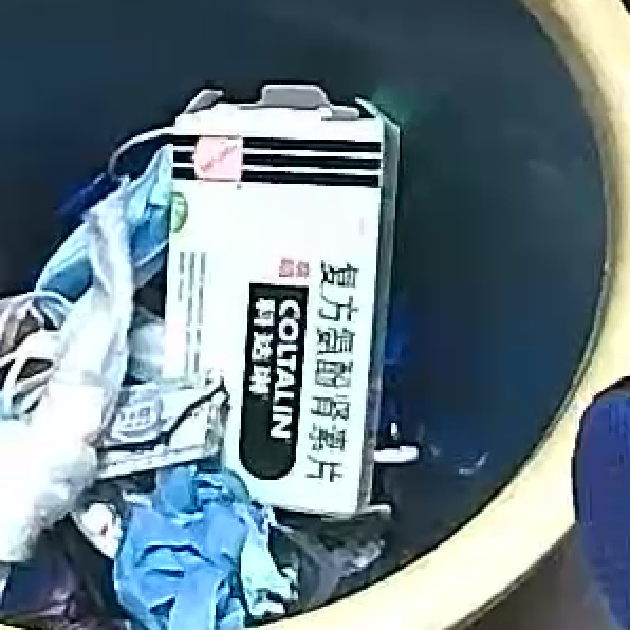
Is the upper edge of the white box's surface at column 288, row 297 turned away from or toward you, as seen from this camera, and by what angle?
toward me by 4 degrees
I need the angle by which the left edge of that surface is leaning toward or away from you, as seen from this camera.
away from me by 14 degrees
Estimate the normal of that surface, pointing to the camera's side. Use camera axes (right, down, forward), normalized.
[-0.23, 0.08, -0.97]
